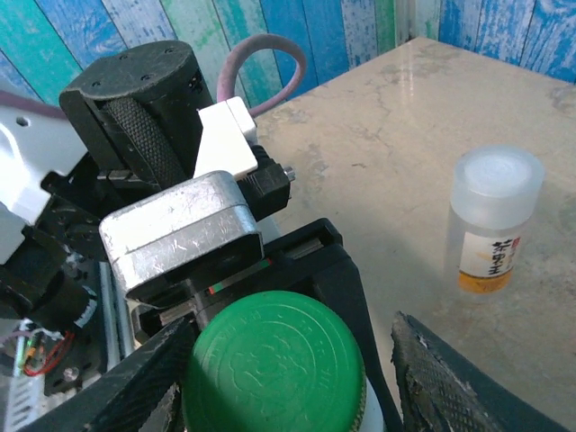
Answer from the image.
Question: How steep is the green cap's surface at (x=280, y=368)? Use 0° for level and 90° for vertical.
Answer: 12°.

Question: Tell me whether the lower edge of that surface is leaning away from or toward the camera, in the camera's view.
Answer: Toward.

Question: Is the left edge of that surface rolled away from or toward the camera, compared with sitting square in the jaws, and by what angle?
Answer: 4° away.

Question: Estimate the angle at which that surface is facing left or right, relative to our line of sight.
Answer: 7° left.

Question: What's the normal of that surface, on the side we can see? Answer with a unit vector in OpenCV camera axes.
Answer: (-0.10, -0.58, -0.81)

